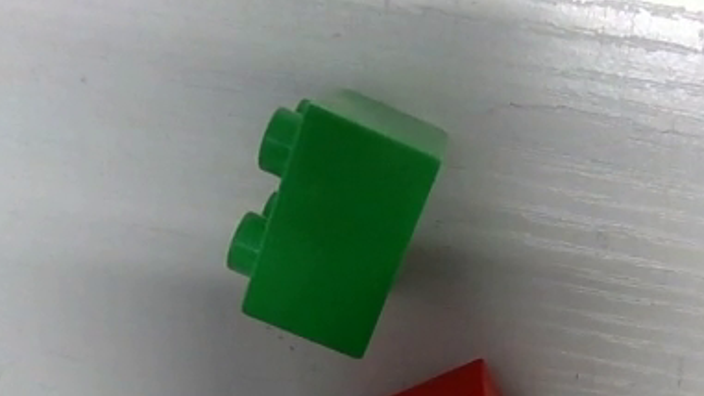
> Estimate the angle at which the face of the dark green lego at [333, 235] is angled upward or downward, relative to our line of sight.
down by 15°
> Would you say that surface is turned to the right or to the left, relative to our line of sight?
left
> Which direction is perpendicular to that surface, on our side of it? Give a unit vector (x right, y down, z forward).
[-0.13, 0.20, -0.97]
